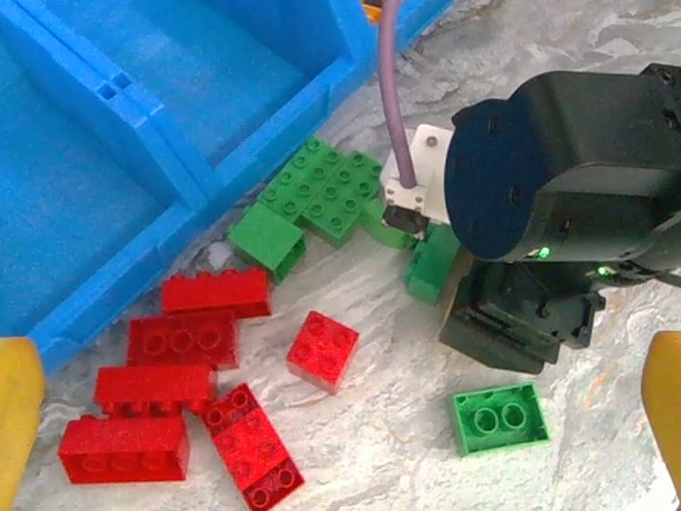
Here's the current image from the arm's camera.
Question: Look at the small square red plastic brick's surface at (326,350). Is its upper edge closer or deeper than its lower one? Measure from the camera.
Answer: Deeper.

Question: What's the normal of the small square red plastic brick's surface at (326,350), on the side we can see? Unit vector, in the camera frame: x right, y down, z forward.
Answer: x=-0.01, y=-0.34, z=-0.94

